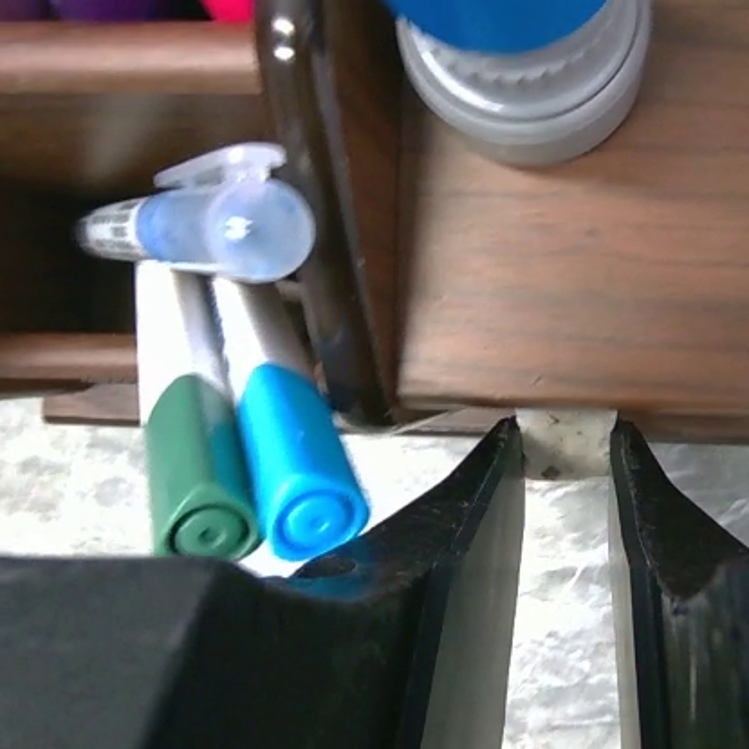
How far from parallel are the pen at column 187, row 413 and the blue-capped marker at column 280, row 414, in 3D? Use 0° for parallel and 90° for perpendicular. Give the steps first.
Ends: upper column 165, row 261; lower column 209, row 565
Axis, lower to upper (right, down, forward): (-0.26, -0.57, 0.78)
Other ends: upper column 236, row 273; lower column 325, row 551
Other axis, lower to upper: (-0.28, -0.59, 0.76)
Result: 2°

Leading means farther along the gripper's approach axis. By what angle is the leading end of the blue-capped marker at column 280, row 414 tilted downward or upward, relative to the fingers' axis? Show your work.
Ends: upper column 236, row 273; lower column 325, row 551
Axis, lower to upper (right, down, forward): (-0.28, -0.59, 0.76)
Fingers: (0.19, -0.79, 0.58)
Result: 9° downward

